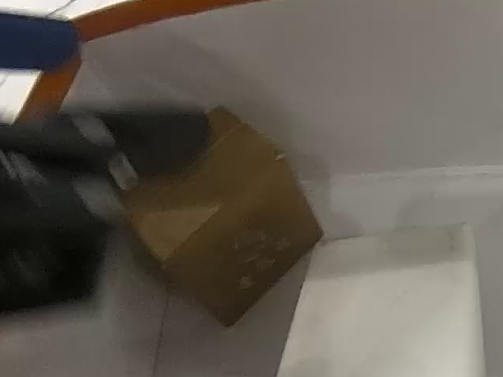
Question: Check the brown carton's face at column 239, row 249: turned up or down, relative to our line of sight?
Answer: down

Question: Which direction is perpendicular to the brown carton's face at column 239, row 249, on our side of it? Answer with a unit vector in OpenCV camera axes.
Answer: [0.53, 0.46, -0.71]

